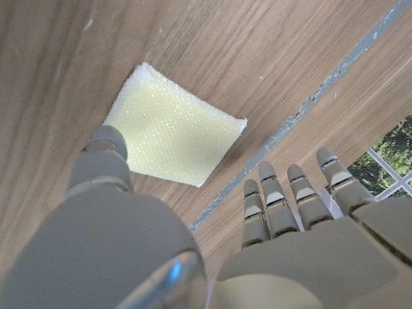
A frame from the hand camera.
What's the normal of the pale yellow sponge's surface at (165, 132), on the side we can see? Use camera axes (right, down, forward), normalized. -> [0.31, 0.69, -0.65]
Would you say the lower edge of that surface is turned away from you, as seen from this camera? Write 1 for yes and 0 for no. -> 1
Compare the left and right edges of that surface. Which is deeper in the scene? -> The right edge
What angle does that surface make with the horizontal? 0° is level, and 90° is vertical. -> 2°
